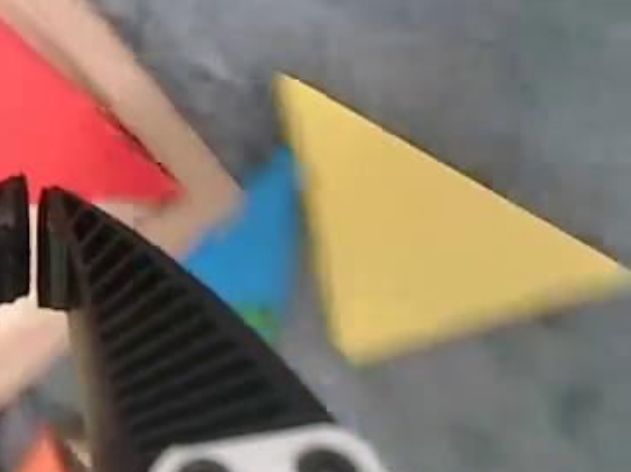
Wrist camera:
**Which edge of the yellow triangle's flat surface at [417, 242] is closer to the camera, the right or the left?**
Left

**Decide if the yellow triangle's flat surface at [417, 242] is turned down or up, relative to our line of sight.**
Down

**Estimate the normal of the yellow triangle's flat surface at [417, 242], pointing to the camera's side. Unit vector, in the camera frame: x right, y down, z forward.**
x=0.33, y=0.38, z=-0.86

